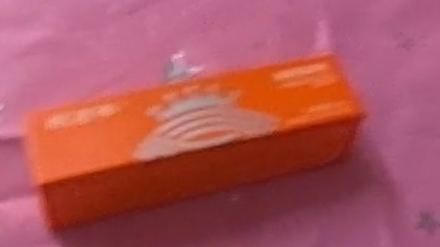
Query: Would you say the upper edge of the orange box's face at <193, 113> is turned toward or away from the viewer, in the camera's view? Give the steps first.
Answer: Normal (right, down, forward): [0.09, -0.59, -0.80]
Result: Away from the viewer
